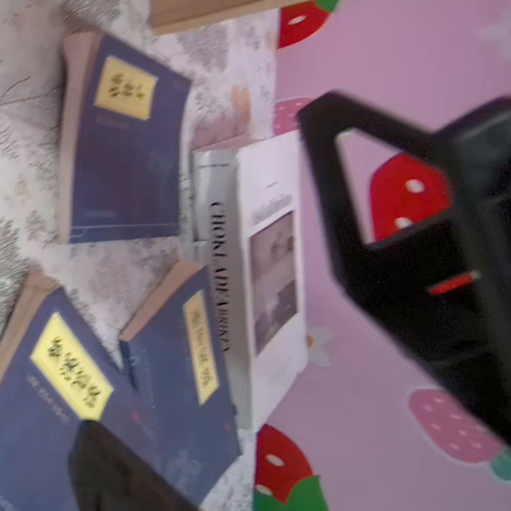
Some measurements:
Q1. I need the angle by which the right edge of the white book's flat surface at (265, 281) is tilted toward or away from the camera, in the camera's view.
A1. Away from the camera by 76 deg

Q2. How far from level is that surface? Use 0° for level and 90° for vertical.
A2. 2 deg

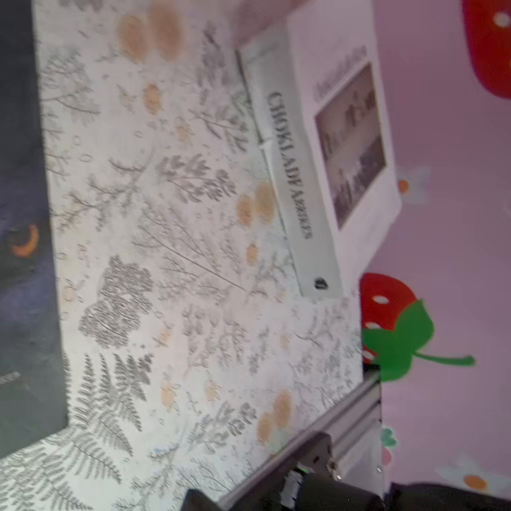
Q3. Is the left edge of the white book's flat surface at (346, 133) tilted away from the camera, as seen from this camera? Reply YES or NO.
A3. NO

